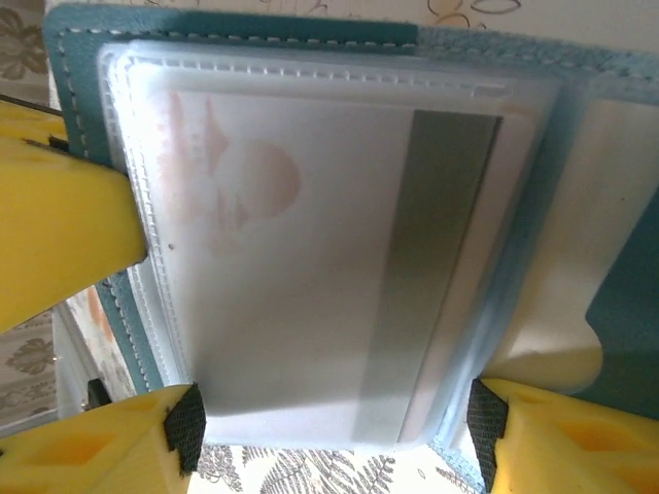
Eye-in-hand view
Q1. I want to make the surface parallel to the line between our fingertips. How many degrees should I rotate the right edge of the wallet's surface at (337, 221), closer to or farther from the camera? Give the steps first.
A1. Normal (right, down, forward): [-0.02, 0.52, -0.85]
Line between the fingertips: [1.00, -0.02, -0.01]
Result: Turn it 1° farther from the camera.

